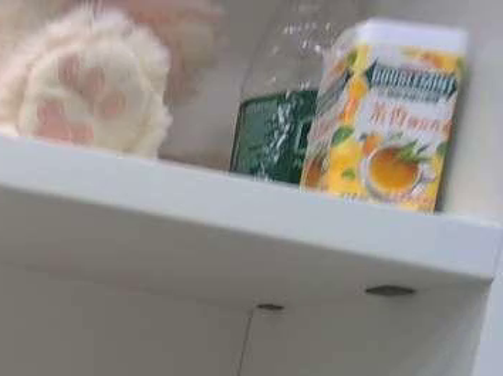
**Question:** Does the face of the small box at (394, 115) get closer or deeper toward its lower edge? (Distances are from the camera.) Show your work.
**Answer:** Normal (right, down, forward): [0.22, -0.25, -0.94]
Result: Closer

